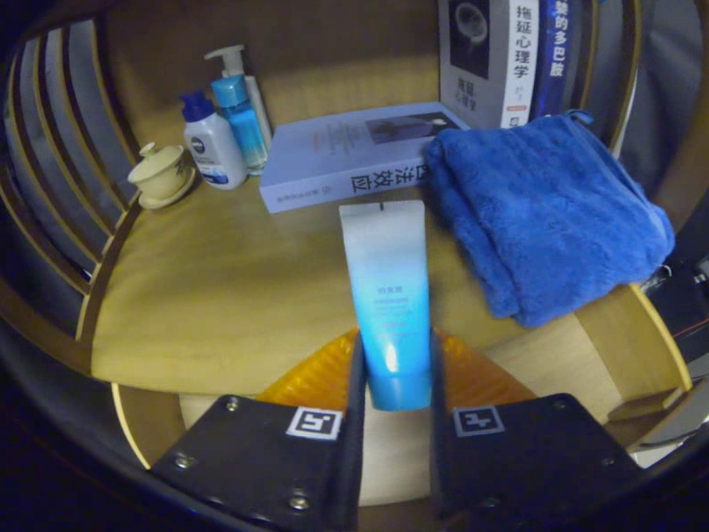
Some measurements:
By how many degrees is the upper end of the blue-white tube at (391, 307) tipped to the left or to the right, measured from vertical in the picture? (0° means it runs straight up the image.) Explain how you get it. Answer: Ends: upper (380, 202); lower (404, 410)
Result: left by 6°
